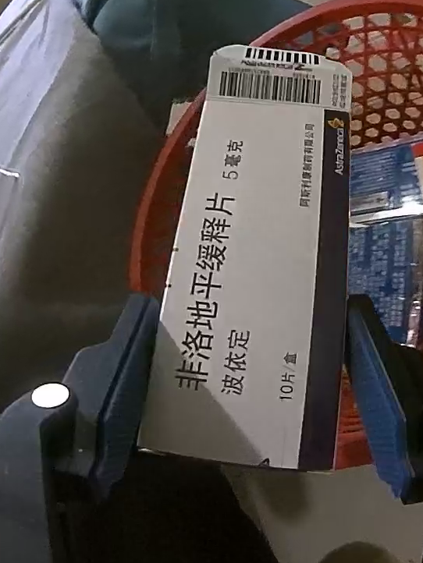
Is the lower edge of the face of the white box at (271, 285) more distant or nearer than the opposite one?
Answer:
nearer
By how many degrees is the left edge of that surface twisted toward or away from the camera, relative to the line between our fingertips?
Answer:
away by 4°
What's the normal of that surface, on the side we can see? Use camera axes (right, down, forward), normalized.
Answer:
x=-0.12, y=-0.32, z=-0.94
